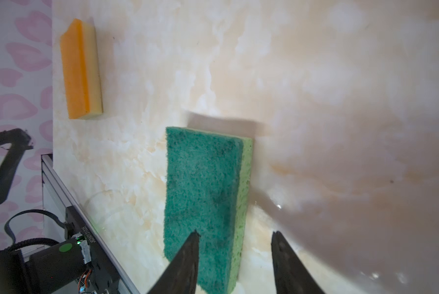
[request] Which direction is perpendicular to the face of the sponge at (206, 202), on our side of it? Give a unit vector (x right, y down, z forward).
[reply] (-0.59, 0.08, -0.81)
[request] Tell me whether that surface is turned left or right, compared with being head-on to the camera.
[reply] left
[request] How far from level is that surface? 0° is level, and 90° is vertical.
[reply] 0°
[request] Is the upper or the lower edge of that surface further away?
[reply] the lower edge
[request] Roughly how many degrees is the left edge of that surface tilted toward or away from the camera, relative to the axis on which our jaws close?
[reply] 32° away from the camera
